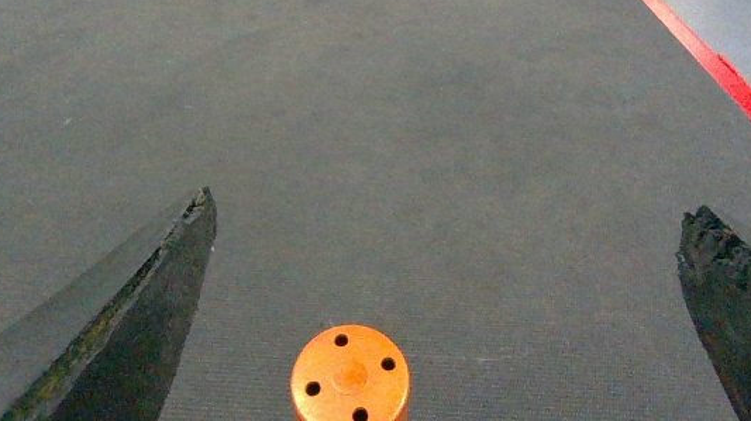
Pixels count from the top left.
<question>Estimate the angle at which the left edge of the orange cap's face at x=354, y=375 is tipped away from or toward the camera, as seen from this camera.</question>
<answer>0 degrees</answer>
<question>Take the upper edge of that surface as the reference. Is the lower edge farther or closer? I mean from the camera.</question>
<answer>Closer</answer>
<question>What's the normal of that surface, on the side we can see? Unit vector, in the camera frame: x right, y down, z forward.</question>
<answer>[0.02, -0.72, -0.69]</answer>
